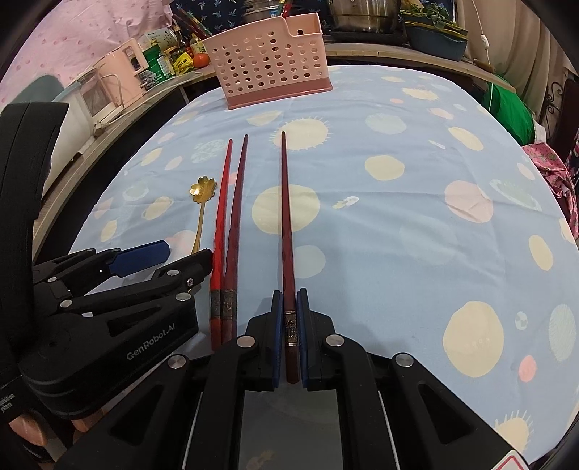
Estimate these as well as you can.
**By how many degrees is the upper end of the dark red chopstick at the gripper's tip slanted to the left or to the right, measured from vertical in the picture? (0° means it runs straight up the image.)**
2° left

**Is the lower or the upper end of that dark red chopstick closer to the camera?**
lower

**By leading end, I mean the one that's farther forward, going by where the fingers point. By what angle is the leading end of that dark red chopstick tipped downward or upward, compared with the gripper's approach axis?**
40° up

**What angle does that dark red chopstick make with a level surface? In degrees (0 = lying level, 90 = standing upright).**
2°

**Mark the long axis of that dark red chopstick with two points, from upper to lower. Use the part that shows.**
x=282, y=131 and x=293, y=384

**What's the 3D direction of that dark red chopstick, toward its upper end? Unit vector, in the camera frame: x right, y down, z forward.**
(-0.04, -0.79, 0.61)

